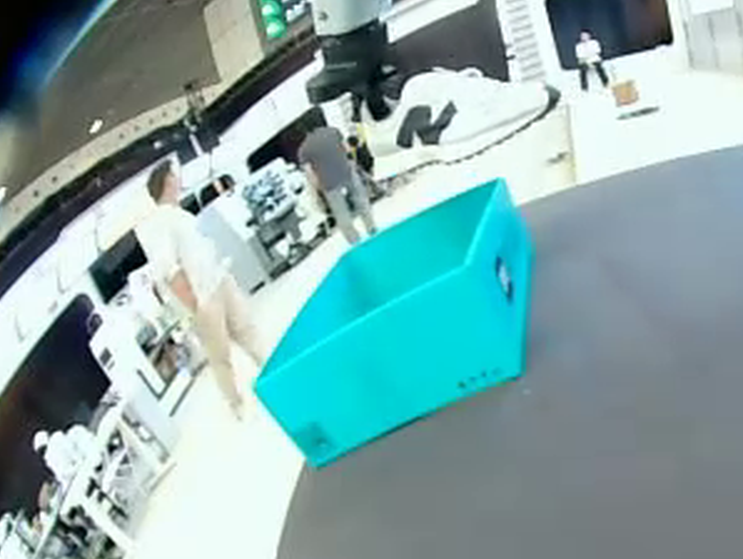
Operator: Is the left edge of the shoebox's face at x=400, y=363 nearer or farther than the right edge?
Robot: Farther.
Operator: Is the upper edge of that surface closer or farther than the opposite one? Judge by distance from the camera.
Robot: Closer.
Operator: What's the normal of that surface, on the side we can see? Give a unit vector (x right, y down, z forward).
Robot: x=-0.24, y=0.43, z=-0.87
